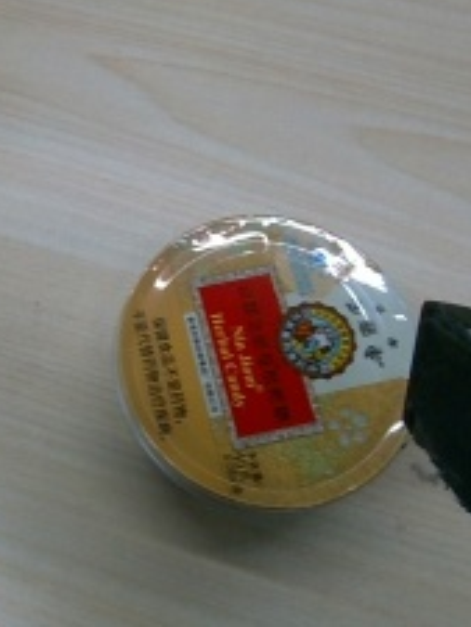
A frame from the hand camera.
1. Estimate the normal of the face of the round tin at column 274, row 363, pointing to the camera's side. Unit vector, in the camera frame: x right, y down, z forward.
[0.17, -0.31, -0.94]
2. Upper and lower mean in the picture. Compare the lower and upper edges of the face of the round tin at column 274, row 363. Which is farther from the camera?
upper
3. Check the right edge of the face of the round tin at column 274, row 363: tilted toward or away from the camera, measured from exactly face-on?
away
